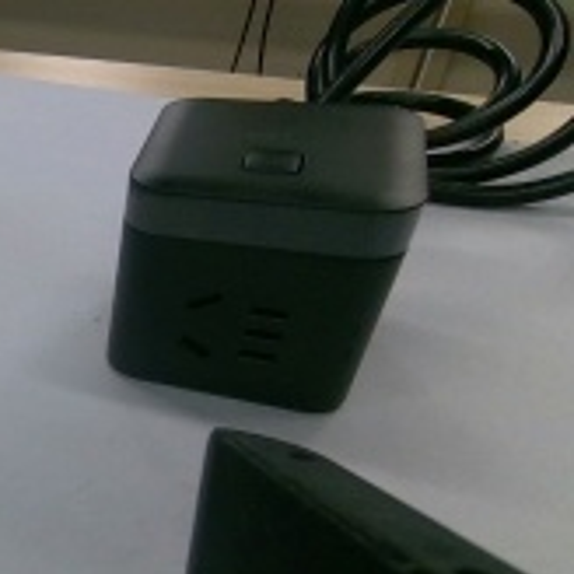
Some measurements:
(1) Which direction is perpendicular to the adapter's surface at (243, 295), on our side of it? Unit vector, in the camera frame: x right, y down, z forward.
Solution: x=-0.05, y=0.49, z=-0.87
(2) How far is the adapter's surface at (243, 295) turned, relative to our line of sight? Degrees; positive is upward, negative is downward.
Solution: -30
